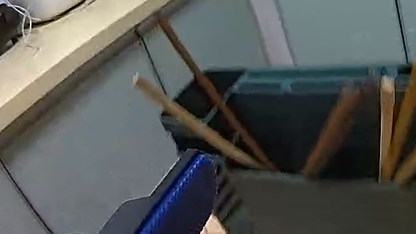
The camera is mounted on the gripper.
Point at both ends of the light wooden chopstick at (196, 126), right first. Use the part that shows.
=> (261, 171) and (133, 77)
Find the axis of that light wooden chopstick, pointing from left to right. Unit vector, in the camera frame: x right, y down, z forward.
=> x=0.72, y=0.52, z=0.46
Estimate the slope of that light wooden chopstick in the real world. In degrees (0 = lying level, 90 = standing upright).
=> 64 deg
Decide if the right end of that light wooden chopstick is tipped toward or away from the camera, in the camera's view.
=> Away
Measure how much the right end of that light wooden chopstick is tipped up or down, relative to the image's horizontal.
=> 36 deg down
